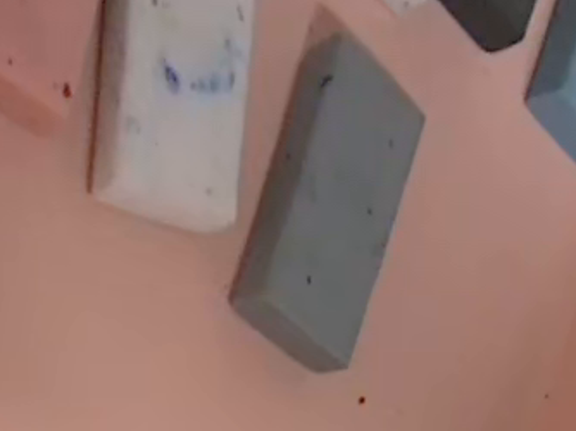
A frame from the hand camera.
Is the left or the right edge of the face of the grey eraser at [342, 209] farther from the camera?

The right edge

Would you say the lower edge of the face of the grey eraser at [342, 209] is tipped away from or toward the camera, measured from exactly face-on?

Toward the camera

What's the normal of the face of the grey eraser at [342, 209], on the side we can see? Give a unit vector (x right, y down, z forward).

[0.65, -0.19, -0.74]

